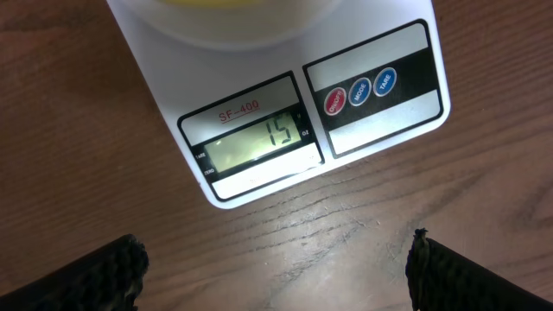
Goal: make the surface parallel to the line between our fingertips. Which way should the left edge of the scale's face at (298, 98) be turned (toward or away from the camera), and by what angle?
turn it away from the camera by 4 deg
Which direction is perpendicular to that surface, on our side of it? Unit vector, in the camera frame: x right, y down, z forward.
[0.06, 0.31, -0.95]
